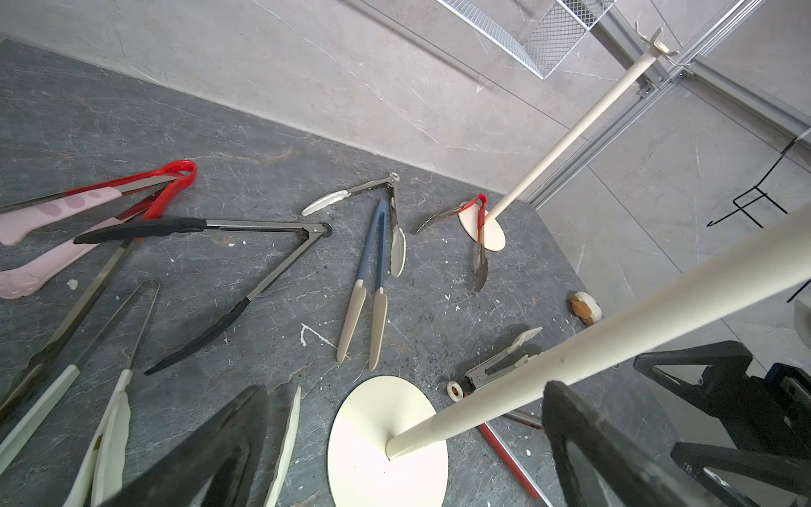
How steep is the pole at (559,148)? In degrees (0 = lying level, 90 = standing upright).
86°

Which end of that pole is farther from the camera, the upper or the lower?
the lower end

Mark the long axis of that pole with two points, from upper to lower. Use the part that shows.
(664,42) and (485,221)

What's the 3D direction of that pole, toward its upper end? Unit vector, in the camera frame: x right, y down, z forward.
x=0.46, y=-0.54, z=-0.70

